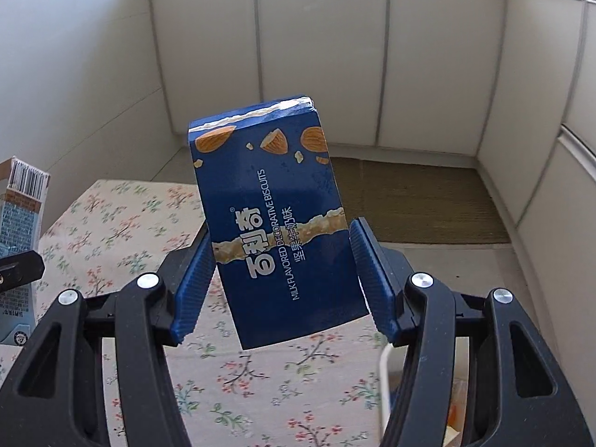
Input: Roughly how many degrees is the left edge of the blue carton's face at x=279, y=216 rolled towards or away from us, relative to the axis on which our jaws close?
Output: towards by 2°
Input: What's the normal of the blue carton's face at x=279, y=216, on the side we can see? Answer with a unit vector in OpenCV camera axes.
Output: [0.09, 0.01, -1.00]
